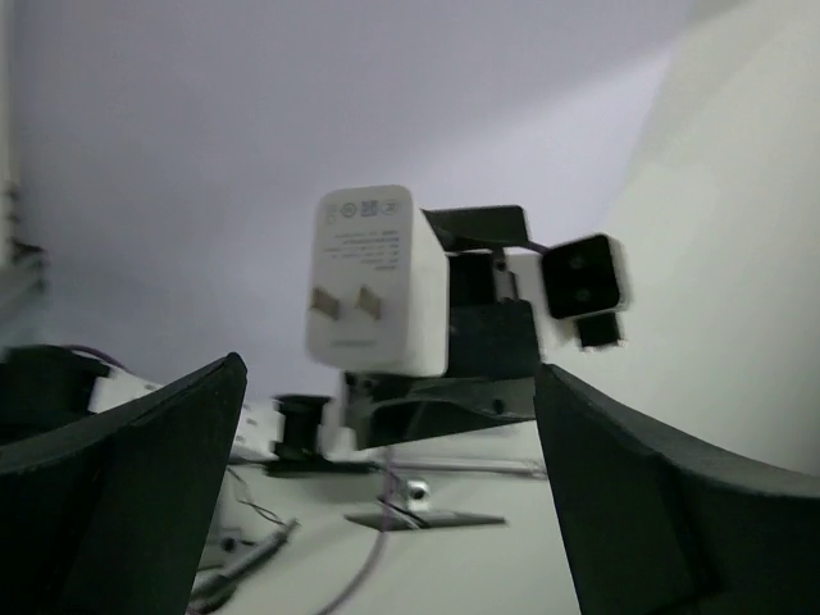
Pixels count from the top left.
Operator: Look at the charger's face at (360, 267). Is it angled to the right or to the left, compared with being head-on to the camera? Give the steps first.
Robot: Normal (right, down, forward): (-0.25, -0.23, -0.94)
Result: To the left
